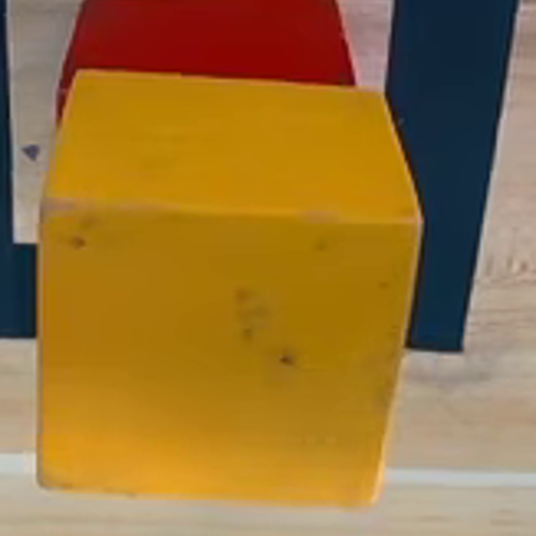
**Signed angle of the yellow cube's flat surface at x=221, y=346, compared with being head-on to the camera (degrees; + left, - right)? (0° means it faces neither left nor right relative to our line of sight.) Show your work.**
Normal (right, down, forward): x=0.01, y=0.51, z=-0.86
Result: 2

